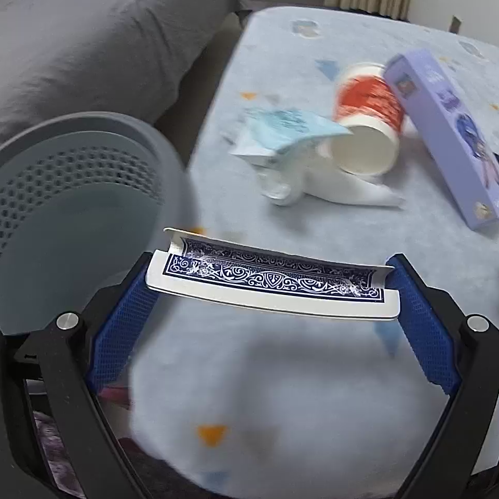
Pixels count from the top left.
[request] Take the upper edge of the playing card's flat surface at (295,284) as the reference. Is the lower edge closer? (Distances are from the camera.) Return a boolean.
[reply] true
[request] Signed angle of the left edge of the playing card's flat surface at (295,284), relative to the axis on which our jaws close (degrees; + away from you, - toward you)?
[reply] -3
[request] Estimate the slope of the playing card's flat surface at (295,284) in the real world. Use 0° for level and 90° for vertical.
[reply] 6 degrees
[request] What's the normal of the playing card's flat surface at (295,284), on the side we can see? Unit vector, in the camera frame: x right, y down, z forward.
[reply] x=0.01, y=-0.57, z=-0.82
